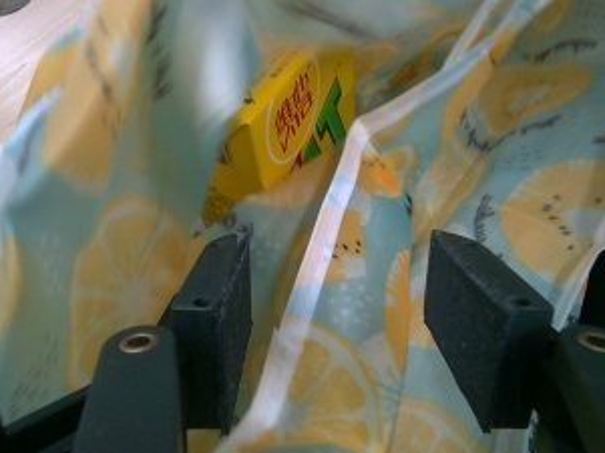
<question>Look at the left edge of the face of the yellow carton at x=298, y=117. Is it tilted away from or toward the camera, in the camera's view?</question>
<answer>Toward the camera</answer>
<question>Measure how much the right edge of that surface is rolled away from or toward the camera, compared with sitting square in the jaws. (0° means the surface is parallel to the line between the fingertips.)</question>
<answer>Away from the camera by 58°</answer>
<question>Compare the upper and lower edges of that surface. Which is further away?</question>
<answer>The lower edge</answer>
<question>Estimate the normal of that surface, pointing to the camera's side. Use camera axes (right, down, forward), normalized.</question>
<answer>[0.86, 0.34, -0.39]</answer>
